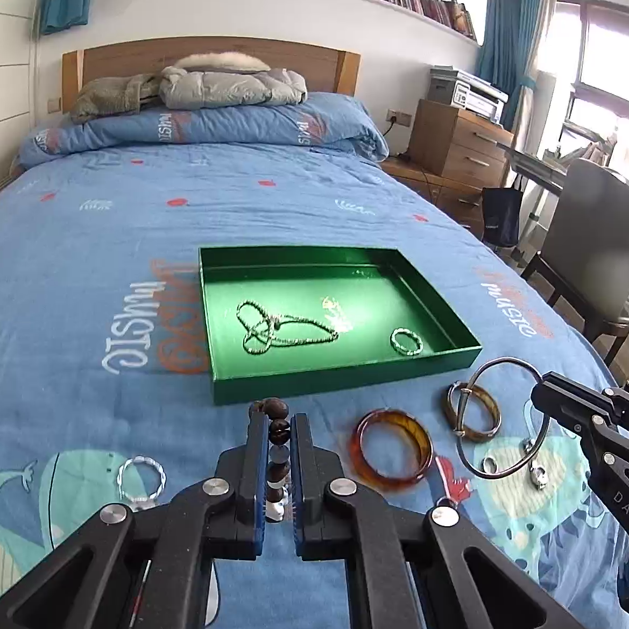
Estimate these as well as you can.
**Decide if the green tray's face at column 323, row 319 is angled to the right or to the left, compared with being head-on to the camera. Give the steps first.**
Normal (right, down, forward): [0.19, -0.76, -0.62]
Result: right

